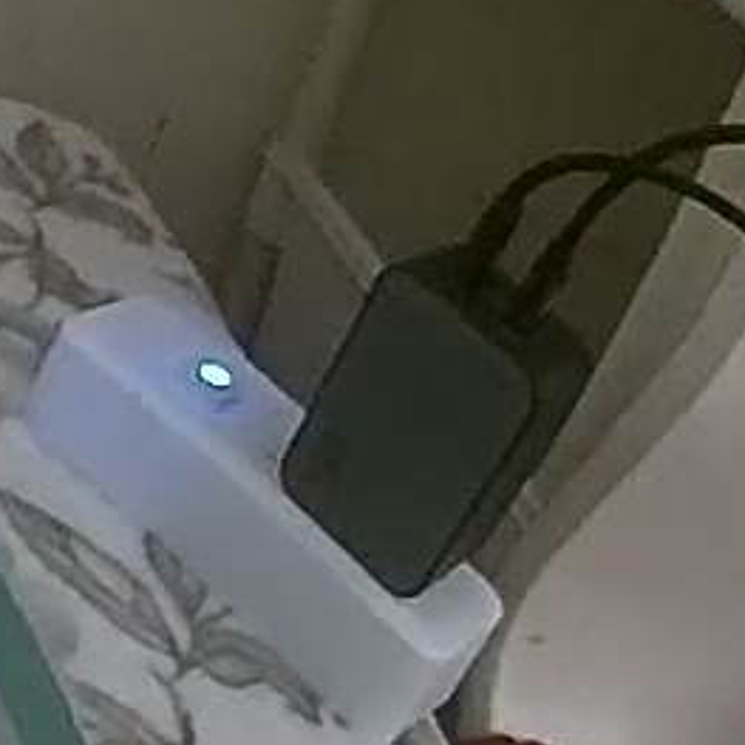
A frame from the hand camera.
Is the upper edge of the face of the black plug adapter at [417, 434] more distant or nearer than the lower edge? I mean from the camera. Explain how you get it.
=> Normal (right, down, forward): [-0.42, 0.23, -0.88]
Result: Nearer.
